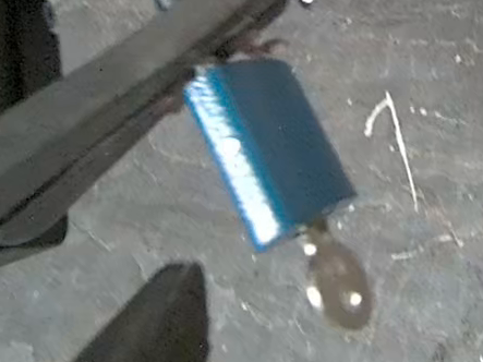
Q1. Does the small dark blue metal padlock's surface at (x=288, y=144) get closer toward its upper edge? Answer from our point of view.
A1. No.

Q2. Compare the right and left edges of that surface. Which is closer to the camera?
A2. Left.

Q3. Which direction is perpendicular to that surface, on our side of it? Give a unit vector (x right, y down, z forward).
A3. x=0.55, y=-0.48, z=-0.68

